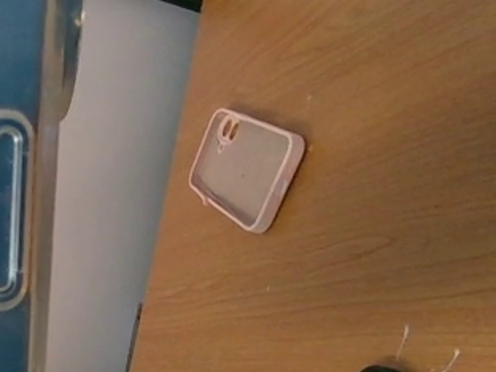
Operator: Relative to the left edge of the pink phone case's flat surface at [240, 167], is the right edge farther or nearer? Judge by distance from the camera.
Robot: Nearer.
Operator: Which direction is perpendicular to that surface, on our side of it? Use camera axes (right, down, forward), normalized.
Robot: (-0.84, -0.27, -0.46)
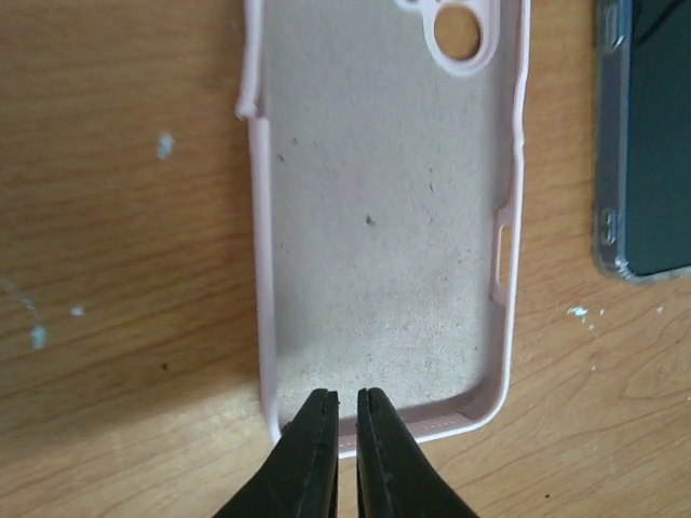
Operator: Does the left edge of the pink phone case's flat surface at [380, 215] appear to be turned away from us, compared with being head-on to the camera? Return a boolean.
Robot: False
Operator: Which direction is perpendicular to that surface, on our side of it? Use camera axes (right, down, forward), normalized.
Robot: (0.33, 0.11, -0.94)
